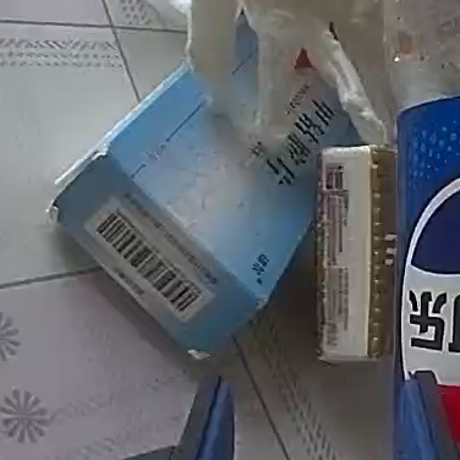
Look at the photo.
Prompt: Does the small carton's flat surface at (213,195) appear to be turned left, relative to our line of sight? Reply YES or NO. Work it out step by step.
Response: Normal (right, down, forward): x=0.58, y=-0.43, z=-0.69
Result: NO

